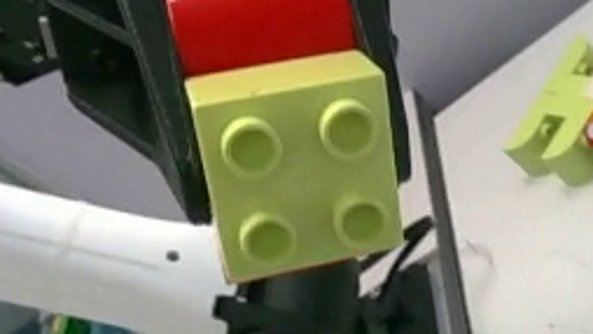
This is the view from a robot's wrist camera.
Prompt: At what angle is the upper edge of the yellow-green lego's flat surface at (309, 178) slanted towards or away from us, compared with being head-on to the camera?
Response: towards by 15 deg

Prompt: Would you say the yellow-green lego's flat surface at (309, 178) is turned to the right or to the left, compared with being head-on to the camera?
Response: right

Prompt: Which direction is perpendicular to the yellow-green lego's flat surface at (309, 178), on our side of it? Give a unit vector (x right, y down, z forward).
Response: (0.14, 0.24, -0.96)

